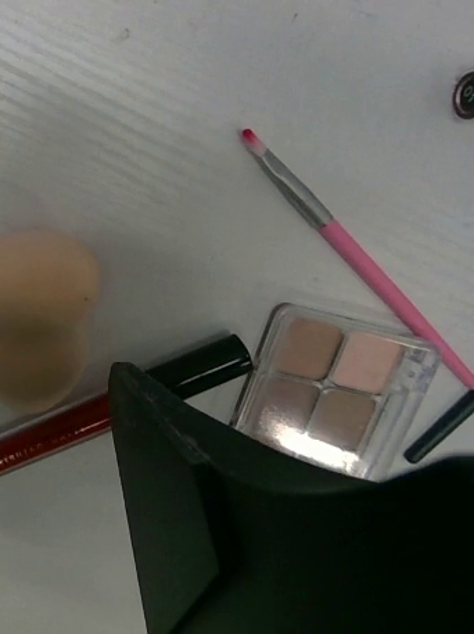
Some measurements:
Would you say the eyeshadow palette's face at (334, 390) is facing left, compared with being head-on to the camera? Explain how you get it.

Normal (right, down, forward): (0.37, 0.28, -0.89)
Result: nope

